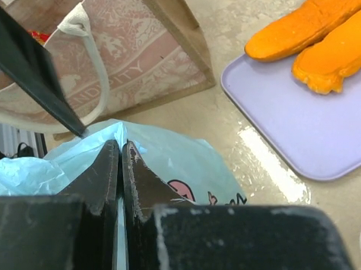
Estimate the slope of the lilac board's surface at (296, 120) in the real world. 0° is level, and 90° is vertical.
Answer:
1°
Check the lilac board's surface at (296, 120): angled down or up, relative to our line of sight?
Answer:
Up
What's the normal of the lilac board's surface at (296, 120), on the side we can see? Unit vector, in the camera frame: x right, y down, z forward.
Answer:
[-0.36, -0.38, -0.85]
